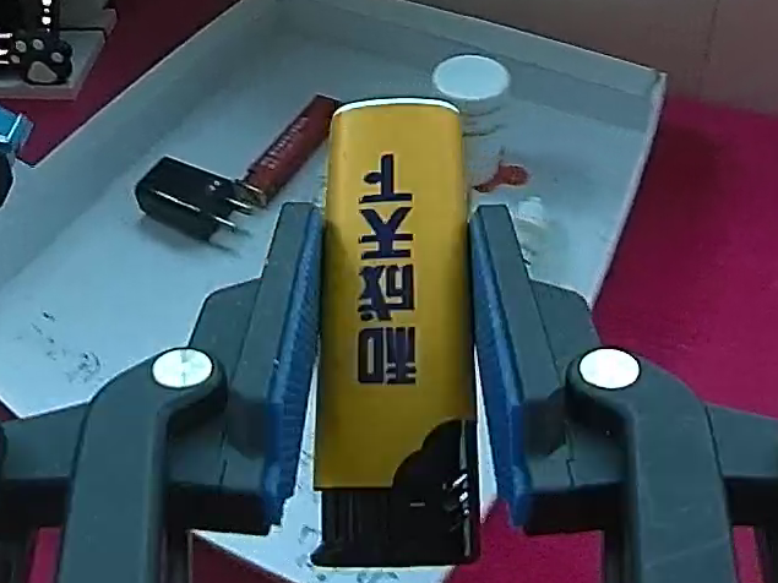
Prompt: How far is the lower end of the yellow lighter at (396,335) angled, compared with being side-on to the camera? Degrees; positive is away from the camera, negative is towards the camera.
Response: -14

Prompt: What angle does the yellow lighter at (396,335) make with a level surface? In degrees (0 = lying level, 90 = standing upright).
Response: 20°.

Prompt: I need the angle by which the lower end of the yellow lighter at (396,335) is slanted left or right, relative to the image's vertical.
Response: 0°.

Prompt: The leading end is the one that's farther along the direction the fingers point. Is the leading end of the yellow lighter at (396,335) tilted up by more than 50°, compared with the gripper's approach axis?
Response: No.

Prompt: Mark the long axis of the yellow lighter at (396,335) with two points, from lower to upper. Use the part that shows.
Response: (396,568) and (397,99)

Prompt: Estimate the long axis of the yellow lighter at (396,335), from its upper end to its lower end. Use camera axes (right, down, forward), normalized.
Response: [-0.01, 0.96, -0.28]

